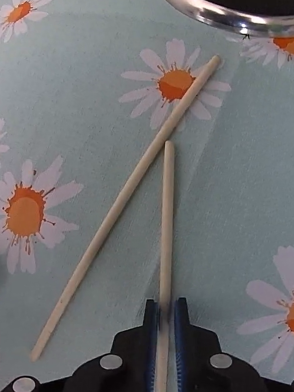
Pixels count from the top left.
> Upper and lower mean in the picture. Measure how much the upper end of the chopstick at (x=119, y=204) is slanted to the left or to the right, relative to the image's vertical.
right by 31°
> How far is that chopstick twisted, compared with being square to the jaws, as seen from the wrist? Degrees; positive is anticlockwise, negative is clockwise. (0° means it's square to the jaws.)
-32
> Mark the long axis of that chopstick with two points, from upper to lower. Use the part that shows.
(x=218, y=56) and (x=33, y=361)
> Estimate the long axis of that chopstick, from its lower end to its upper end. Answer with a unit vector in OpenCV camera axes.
(0.53, -0.85, 0.03)
